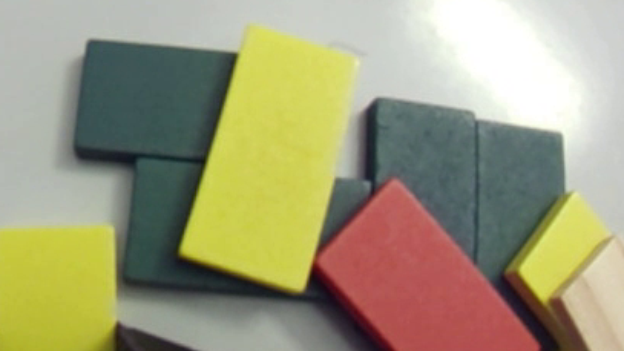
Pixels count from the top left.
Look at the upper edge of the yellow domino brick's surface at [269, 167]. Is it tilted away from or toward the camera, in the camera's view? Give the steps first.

Normal (right, down, forward): [0.26, -0.20, -0.94]
Result: Away from the camera.

